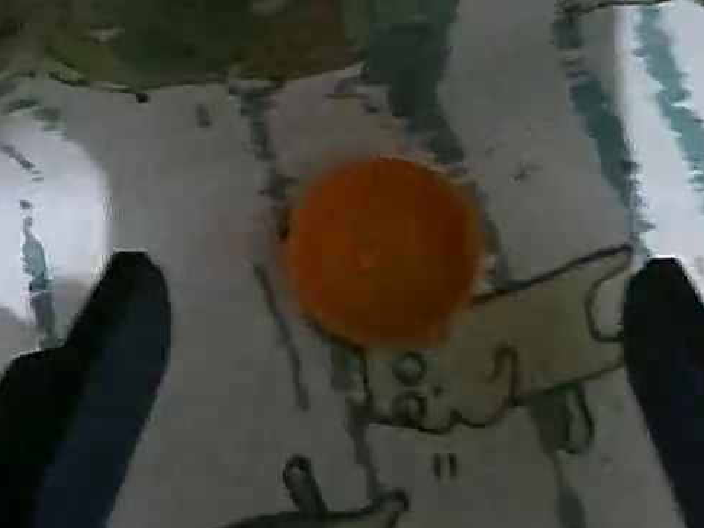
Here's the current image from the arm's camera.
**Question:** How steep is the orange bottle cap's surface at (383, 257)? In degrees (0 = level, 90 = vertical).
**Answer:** 5 deg

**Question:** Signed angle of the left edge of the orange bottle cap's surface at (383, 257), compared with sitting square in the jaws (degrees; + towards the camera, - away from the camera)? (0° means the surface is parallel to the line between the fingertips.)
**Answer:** -2

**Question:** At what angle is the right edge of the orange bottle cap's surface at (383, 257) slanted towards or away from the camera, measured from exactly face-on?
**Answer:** 2 deg towards the camera

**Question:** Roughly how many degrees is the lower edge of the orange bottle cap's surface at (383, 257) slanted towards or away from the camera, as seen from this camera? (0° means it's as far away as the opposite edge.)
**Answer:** 4 deg towards the camera

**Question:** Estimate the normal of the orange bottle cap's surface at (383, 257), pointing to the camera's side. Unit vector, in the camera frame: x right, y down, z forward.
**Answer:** (-0.07, -0.07, -1.00)

